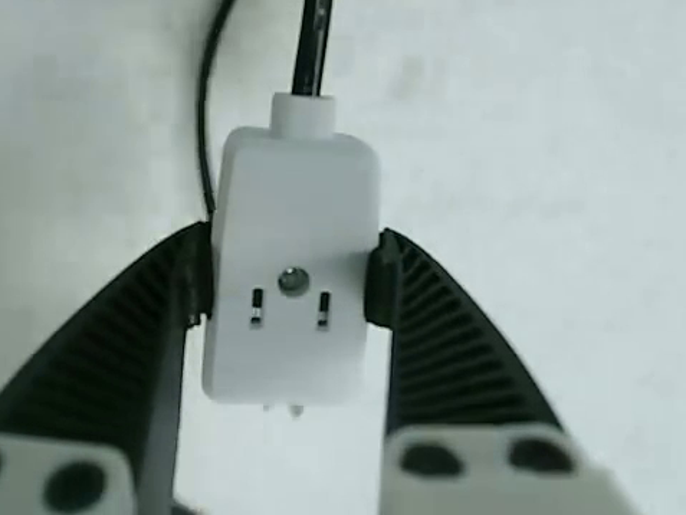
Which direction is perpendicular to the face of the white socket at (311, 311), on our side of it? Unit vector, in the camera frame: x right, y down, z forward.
x=0.16, y=0.20, z=-0.97
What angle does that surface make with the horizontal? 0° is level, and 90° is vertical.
13 degrees
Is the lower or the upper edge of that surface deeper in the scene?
lower
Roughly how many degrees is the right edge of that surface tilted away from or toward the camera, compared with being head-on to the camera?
away by 7 degrees
